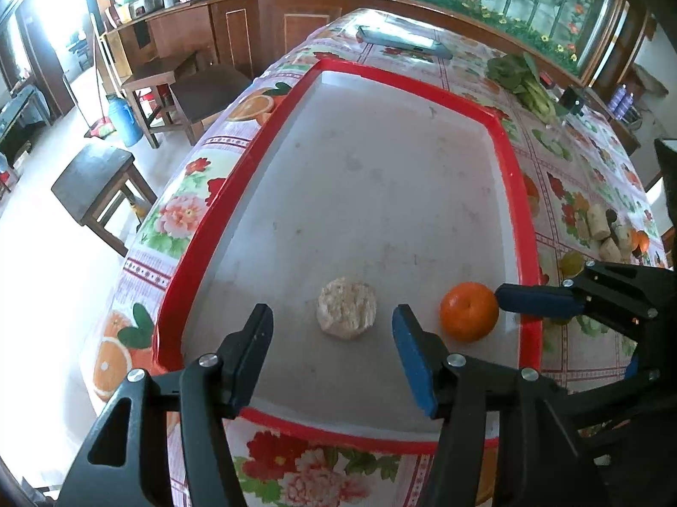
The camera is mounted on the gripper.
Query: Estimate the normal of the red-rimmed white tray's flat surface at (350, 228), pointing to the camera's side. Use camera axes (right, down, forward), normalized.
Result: (0.11, -0.42, -0.90)
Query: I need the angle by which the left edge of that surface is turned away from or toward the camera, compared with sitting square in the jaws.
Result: Toward the camera by 4°
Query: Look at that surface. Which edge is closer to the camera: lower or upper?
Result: The lower edge
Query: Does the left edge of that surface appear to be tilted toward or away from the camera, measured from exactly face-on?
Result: Toward the camera
